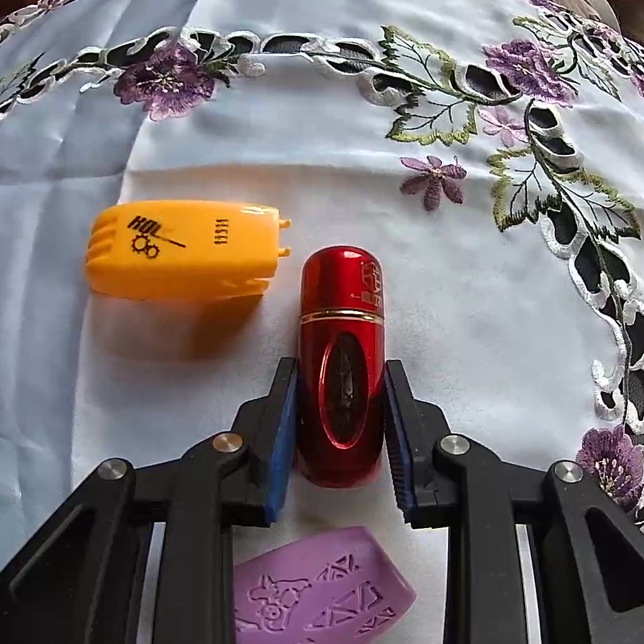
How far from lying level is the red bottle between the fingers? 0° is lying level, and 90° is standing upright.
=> 5 degrees
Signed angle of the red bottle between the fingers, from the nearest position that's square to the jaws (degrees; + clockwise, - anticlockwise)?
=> 0
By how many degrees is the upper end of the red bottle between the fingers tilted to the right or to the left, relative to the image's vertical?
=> 0 degrees
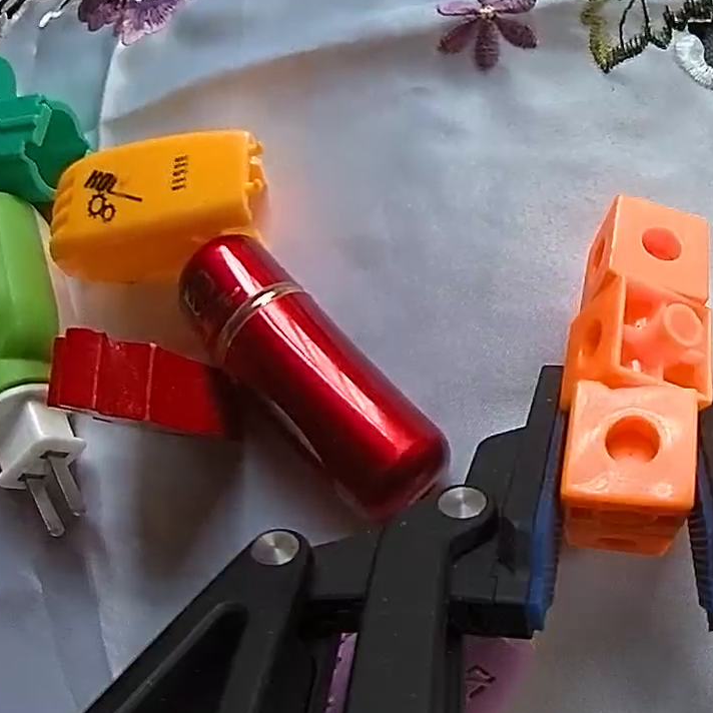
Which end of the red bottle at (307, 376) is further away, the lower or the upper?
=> upper
